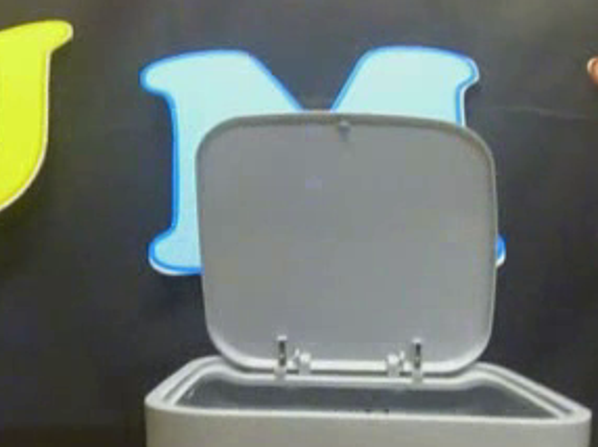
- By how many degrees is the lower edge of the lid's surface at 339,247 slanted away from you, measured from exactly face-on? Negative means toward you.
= 5
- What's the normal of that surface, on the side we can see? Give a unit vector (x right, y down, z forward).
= (0.00, 0.04, -1.00)
